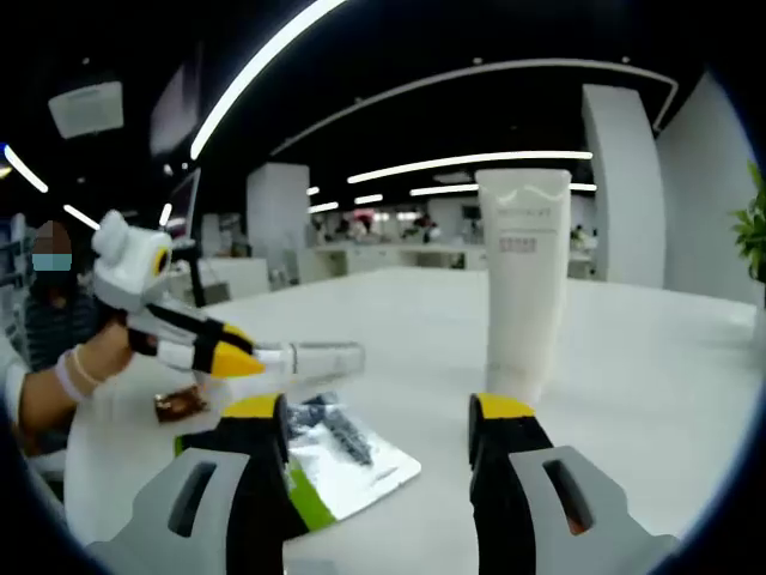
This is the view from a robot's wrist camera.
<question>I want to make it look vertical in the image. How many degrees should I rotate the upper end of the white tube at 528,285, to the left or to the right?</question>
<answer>turn it 3 degrees to the left</answer>
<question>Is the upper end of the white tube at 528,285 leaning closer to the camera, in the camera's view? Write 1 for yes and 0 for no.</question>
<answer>1</answer>
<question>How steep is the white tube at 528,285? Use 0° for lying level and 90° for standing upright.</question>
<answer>88 degrees</answer>
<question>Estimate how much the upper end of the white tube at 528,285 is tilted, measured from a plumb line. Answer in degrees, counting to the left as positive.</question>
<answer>1</answer>
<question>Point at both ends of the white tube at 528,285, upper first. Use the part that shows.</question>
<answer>523,167 and 512,401</answer>
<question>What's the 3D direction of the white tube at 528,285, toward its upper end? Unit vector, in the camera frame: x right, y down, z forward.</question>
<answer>(-0.03, -0.99, -0.14)</answer>
